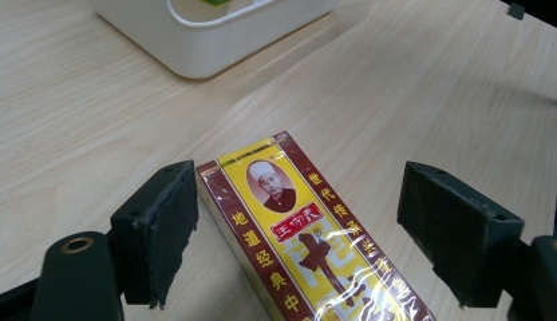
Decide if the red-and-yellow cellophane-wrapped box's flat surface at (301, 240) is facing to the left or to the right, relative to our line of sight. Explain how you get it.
Normal (right, down, forward): [0.20, -0.56, -0.80]
Result: right
